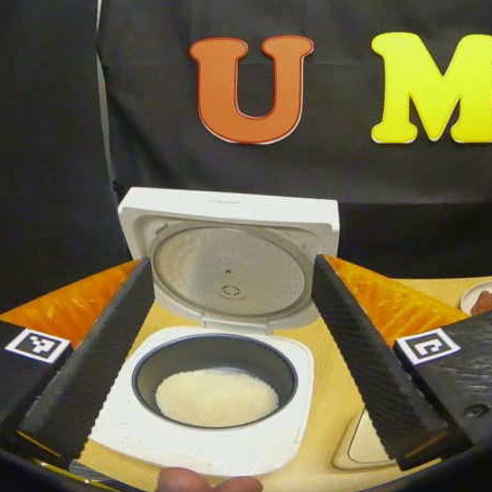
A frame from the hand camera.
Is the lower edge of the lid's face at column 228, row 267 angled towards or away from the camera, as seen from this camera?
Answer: away
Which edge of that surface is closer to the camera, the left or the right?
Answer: right
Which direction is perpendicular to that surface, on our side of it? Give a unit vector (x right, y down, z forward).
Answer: (-0.21, 0.69, -0.69)
